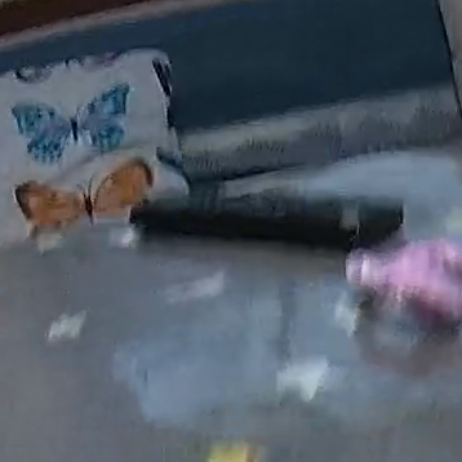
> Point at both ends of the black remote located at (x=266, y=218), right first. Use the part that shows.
(x=402, y=228) and (x=130, y=213)
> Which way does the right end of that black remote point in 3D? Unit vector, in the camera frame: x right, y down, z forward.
[0.76, 0.05, -0.64]
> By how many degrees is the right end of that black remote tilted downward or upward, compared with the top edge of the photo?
downward by 3°
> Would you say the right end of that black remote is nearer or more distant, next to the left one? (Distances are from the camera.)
nearer
